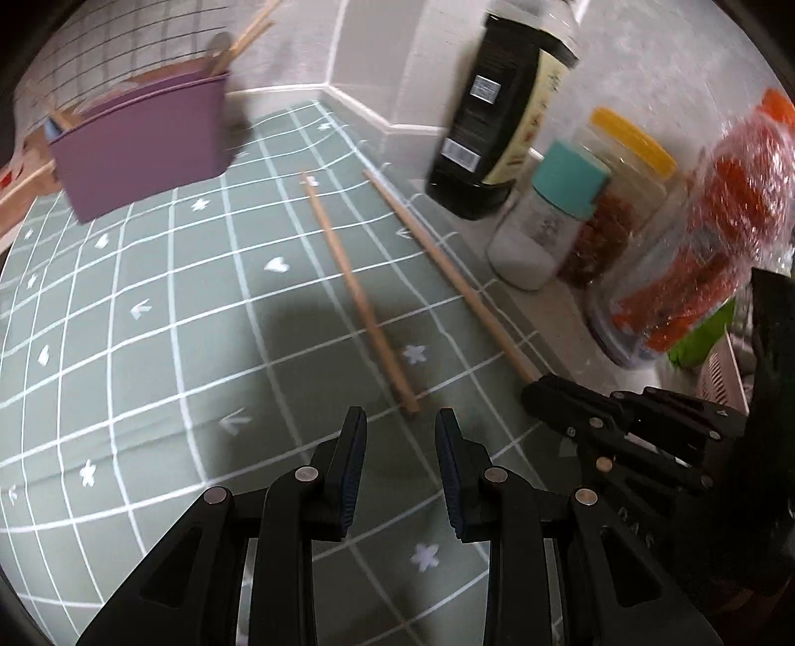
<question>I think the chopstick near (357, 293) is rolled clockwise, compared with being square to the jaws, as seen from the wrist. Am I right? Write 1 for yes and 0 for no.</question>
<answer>0</answer>
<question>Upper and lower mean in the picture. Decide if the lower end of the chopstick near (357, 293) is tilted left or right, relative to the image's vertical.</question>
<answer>right</answer>
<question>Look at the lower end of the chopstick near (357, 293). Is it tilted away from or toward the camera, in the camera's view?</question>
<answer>toward</answer>
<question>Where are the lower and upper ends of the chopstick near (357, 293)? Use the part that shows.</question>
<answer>(414, 413) and (302, 172)</answer>
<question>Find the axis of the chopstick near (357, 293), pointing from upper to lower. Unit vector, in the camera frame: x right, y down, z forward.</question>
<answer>(0.41, 0.78, -0.47)</answer>
